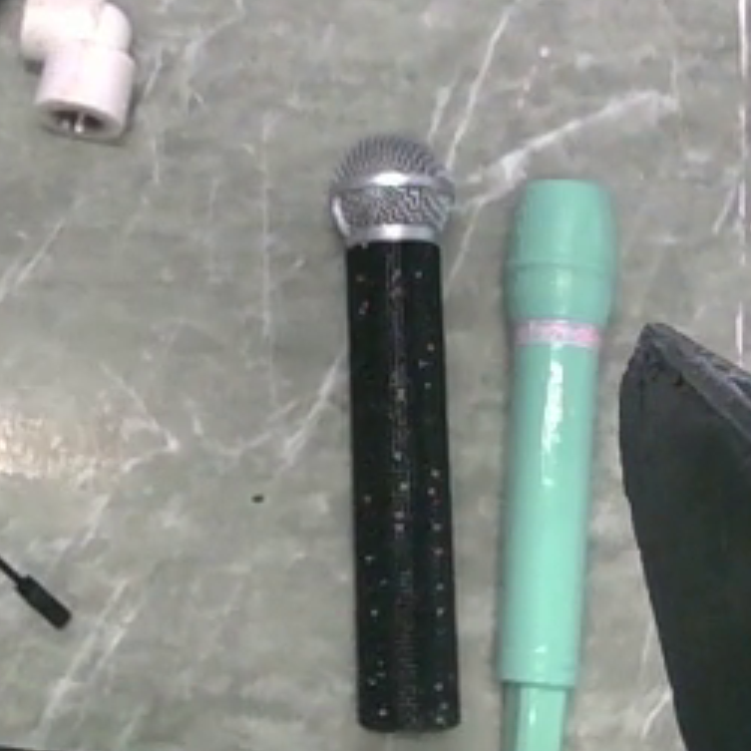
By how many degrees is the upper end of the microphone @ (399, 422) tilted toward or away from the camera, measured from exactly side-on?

5 degrees away

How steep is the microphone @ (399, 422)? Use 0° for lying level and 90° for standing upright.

3 degrees

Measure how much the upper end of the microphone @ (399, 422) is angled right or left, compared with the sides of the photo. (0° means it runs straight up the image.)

1 degree left

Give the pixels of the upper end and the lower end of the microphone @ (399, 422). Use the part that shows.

(393, 135) and (405, 731)

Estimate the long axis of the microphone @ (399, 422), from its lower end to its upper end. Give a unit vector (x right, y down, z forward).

(-0.01, -0.99, 0.11)

